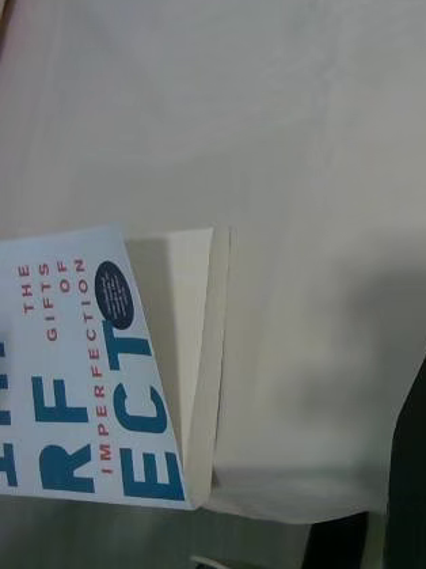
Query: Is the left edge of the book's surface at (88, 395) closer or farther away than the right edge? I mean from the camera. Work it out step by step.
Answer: Normal (right, down, forward): x=-0.67, y=0.13, z=-0.73
Result: farther away
